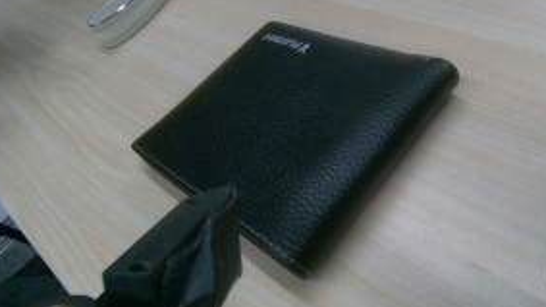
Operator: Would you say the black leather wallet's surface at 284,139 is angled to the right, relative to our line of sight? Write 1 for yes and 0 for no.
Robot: 0
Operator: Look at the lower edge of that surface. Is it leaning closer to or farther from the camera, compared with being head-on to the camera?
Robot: closer
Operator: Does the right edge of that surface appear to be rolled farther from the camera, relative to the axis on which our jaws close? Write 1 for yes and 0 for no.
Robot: 0
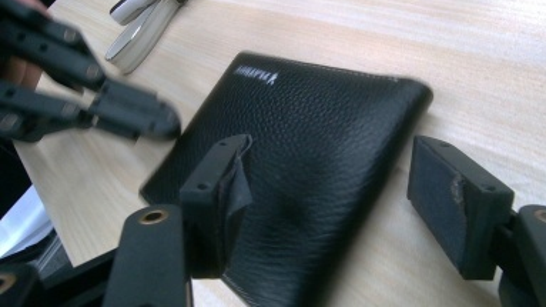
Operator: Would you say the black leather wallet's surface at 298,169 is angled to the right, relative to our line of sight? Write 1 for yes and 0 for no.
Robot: 0
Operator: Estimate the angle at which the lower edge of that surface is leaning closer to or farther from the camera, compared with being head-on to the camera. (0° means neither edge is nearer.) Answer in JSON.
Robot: {"direction": "closer", "degrees": 23}
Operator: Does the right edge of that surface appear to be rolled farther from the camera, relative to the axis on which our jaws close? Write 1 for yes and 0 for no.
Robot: 0
